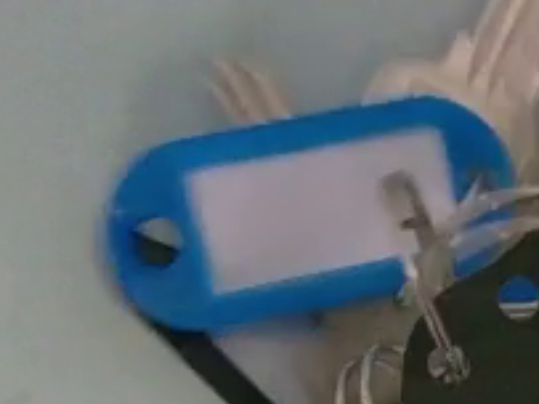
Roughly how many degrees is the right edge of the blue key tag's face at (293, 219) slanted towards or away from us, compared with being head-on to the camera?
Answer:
6° towards us
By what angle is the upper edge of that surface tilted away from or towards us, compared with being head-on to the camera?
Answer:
3° towards us
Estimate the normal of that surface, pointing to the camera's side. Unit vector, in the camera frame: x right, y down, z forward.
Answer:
[-0.11, 0.05, -0.99]
